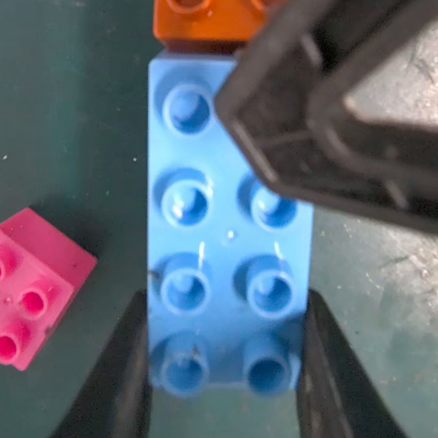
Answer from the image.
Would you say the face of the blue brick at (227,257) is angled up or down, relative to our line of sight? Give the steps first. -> Normal (right, down, forward): (-0.01, 0.35, -0.94)
Result: Down
